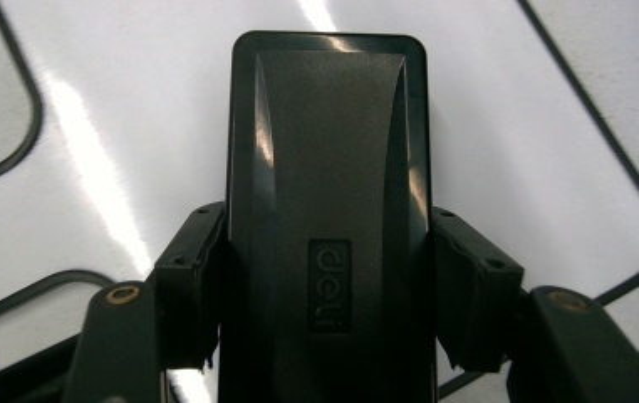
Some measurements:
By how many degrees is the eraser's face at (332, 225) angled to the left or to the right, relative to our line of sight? To the right by 7 degrees.
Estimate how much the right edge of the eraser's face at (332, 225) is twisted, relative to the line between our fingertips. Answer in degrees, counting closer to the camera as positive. 1
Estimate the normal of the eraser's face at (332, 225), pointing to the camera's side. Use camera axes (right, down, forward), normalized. [0.09, -0.19, -0.98]
